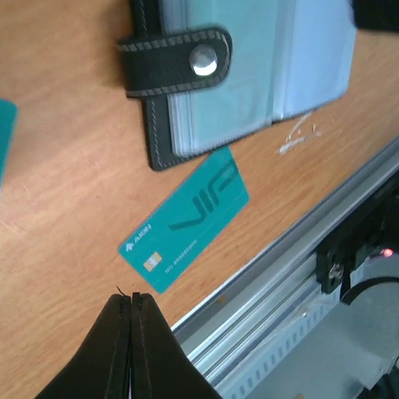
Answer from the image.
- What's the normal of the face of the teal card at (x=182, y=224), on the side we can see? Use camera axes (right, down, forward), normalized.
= x=0.67, y=0.37, z=-0.65
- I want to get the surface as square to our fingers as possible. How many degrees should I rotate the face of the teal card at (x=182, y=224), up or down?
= Turn it down by 1°
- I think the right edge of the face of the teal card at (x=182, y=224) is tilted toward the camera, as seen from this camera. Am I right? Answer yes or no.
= No
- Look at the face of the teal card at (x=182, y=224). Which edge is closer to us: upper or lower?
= The upper edge
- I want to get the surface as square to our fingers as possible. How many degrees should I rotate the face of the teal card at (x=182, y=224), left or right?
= Turn it left by 32°
